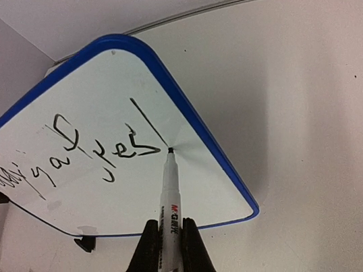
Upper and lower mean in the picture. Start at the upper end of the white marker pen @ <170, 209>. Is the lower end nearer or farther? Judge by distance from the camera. nearer
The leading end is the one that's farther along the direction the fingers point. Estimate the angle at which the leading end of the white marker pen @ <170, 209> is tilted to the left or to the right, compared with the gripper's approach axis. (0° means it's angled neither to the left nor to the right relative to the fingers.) 0 degrees
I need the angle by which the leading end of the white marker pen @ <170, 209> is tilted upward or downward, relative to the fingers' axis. 5 degrees downward
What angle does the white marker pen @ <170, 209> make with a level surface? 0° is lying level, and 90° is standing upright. 30 degrees
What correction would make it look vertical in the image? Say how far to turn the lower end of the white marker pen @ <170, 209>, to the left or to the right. 0 degrees
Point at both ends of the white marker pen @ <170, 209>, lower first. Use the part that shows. <171, 271> and <170, 148>
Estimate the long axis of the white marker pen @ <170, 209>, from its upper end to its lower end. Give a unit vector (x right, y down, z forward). (0.04, 0.46, -0.89)
